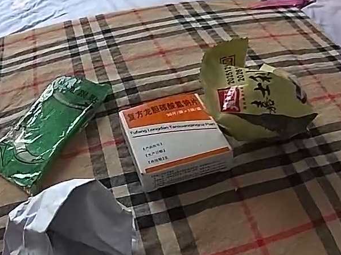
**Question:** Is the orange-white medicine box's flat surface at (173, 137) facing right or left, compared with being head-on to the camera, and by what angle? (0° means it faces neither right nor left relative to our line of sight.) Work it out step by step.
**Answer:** Normal (right, down, forward): (-0.01, -0.69, -0.72)
Result: 0 degrees

